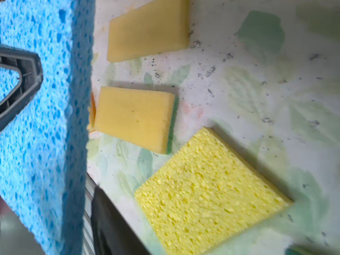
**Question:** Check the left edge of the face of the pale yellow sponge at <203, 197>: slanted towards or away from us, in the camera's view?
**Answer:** away from us

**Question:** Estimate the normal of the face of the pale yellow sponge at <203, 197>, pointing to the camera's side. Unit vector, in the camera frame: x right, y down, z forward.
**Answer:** [-0.50, -0.06, -0.86]

